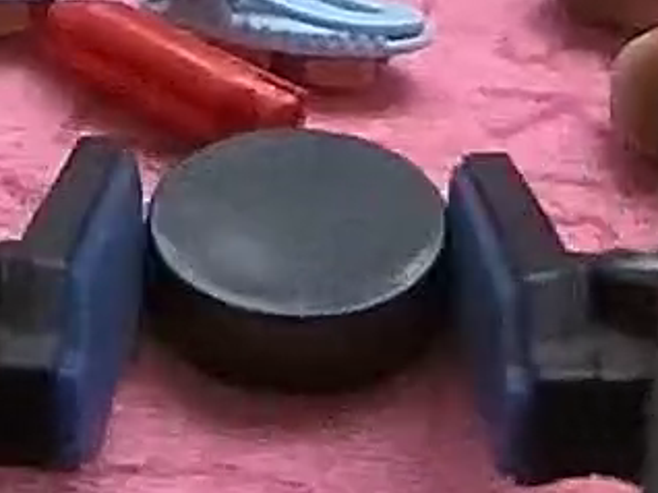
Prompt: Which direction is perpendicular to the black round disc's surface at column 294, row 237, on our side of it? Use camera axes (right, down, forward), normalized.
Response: (0.05, -0.67, -0.74)

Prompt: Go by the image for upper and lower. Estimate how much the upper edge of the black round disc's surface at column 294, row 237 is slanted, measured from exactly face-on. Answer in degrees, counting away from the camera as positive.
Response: 42

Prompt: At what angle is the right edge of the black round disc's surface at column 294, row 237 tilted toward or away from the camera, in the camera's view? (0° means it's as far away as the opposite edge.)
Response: 3° away

